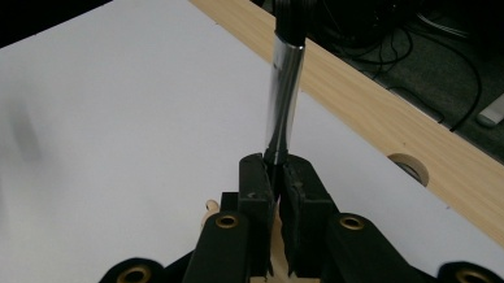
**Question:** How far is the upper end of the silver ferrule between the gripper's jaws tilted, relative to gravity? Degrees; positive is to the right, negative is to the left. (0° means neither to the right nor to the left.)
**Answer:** 5

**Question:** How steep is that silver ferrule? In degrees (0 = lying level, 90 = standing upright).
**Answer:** 69°

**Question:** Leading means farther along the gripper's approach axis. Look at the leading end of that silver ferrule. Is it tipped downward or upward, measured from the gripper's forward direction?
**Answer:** down

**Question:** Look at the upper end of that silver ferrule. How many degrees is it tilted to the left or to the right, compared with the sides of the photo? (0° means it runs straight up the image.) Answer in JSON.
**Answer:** {"direction": "right", "degrees": 6}

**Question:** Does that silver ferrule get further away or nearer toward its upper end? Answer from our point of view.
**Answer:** nearer

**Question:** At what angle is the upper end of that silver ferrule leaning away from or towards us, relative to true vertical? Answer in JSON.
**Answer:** {"direction": "away", "degrees": 21}

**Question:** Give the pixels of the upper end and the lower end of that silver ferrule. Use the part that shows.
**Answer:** (290, 36) and (275, 164)

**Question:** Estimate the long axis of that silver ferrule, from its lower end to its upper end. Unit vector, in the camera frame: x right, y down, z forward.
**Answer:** [0.03, -0.81, -0.59]

